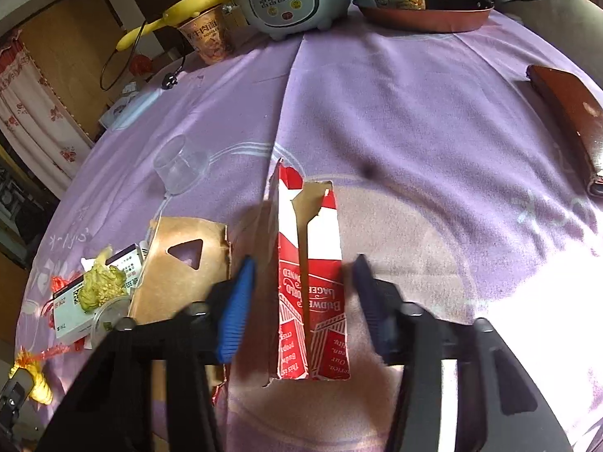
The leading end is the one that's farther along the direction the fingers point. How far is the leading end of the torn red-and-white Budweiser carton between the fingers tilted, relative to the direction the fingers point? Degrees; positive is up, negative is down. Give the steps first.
Ends: upper <301, 159>; lower <315, 382>
Axis, lower to upper (right, down, forward): [-0.05, -0.89, 0.45]
Fingers: [0.01, -0.36, 0.93]
Result: 42
